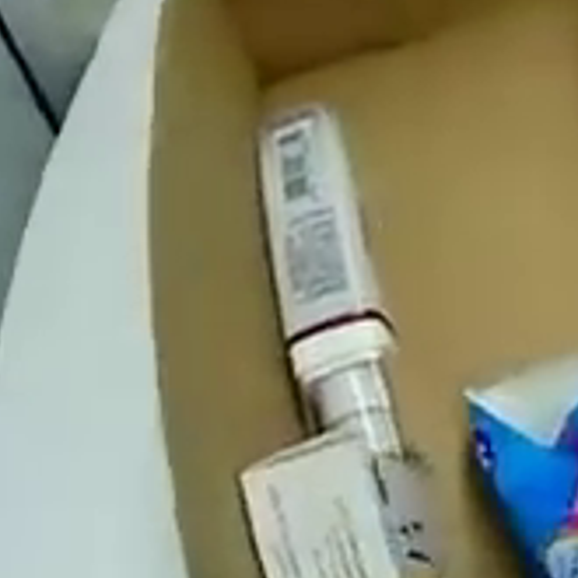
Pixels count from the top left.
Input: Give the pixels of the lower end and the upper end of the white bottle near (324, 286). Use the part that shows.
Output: (368, 459) and (296, 111)
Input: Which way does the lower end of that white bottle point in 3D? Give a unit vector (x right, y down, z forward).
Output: x=0.17, y=0.87, z=-0.46
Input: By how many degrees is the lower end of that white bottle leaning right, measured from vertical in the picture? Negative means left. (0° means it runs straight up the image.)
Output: 12
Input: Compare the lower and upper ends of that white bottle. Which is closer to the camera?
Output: lower
